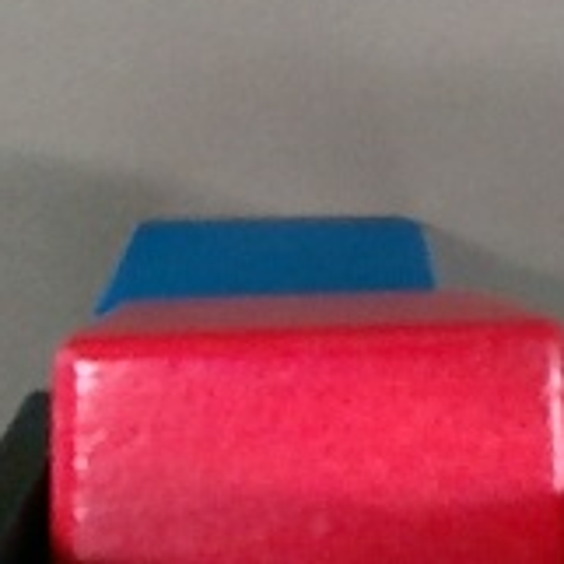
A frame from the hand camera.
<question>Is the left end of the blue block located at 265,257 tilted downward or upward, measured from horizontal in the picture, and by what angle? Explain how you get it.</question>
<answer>Ends: left 95,264; right 431,251
Result: downward by 2°</answer>
